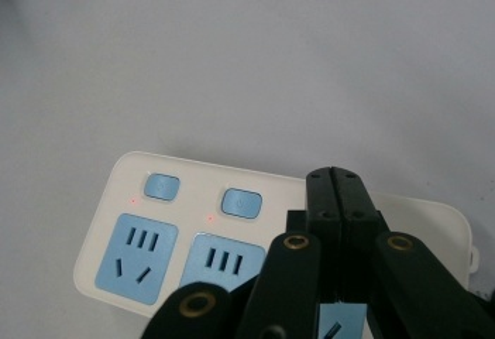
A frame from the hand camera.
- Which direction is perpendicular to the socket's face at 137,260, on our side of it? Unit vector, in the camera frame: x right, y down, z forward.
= (-0.38, -0.29, -0.88)
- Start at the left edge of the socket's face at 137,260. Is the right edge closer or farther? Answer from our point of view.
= closer
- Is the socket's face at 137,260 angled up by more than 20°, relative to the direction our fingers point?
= yes
